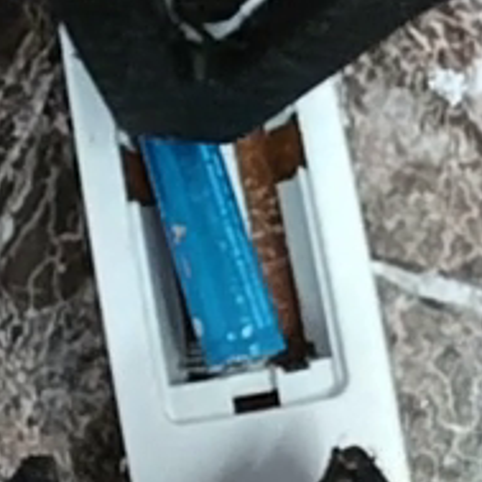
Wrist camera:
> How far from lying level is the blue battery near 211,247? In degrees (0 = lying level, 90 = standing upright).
5°.
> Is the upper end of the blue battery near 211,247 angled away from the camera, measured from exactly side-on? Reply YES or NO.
YES
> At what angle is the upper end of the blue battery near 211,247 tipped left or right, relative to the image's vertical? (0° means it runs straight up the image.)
Left by 17°.
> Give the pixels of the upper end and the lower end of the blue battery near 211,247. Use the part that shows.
175,128 and 247,366
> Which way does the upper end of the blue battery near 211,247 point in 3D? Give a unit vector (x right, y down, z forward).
x=-0.30, y=-0.94, z=0.14
